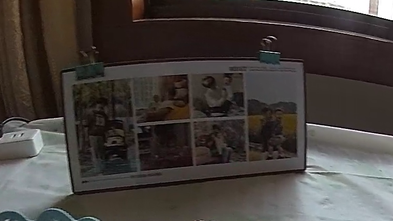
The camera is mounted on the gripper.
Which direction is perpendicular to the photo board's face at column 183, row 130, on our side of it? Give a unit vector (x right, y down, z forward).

(0.18, 0.00, -0.98)

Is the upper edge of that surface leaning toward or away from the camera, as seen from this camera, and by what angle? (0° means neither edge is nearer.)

Toward by 4 degrees

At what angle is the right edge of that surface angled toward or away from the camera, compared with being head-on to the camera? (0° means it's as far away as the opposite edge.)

Away by 8 degrees

